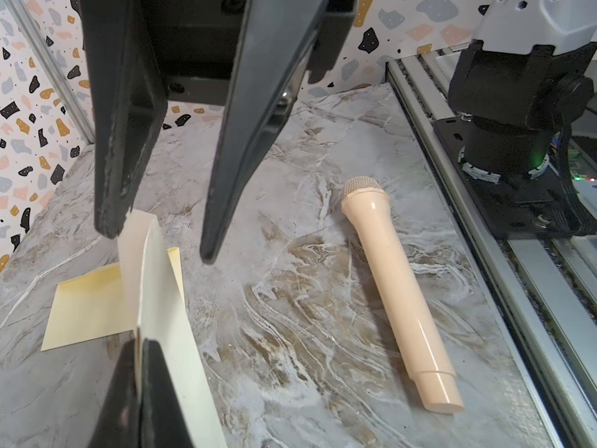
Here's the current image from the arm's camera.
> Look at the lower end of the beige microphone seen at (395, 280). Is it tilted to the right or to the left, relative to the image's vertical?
Right.
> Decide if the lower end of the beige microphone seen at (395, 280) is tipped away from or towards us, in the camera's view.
Towards.
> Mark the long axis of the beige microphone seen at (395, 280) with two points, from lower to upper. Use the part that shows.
(444, 412) and (357, 176)
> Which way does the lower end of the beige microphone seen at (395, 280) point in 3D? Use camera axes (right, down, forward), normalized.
(0.10, 0.76, -0.65)
